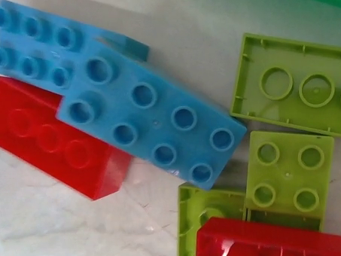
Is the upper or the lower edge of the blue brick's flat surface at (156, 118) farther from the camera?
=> Lower.
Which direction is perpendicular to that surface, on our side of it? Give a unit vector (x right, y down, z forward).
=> (-0.11, 0.24, -0.97)
